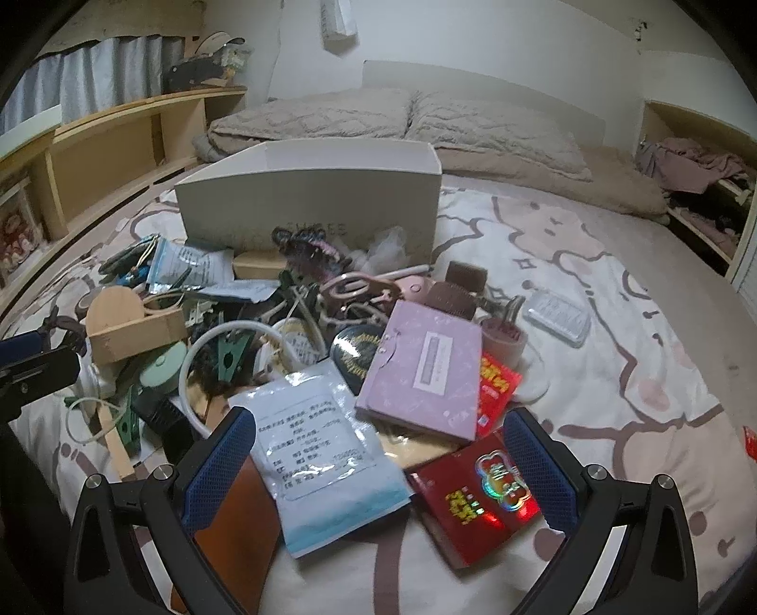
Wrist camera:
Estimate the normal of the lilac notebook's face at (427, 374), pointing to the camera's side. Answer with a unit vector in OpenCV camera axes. [0.09, -0.75, -0.65]
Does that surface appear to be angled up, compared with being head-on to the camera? yes
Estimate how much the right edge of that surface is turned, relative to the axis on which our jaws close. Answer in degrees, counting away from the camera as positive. 5
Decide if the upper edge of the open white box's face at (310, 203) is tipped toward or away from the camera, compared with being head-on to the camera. toward
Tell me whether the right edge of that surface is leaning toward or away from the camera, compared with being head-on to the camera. toward
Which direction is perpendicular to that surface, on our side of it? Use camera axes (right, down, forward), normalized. [-0.11, 0.64, -0.76]
